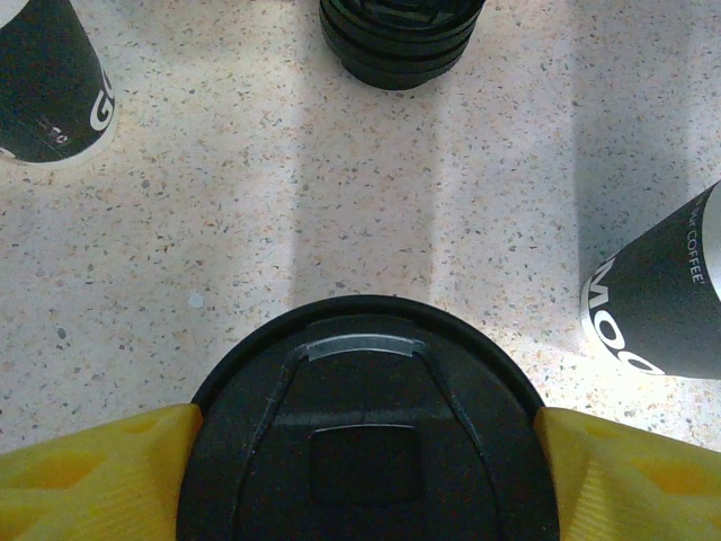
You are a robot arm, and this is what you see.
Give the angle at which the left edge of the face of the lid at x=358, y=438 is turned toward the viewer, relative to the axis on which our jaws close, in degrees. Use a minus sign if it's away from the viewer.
3
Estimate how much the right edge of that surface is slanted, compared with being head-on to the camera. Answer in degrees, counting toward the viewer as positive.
-1
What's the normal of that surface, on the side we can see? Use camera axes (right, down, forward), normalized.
[0.03, -0.43, -0.90]
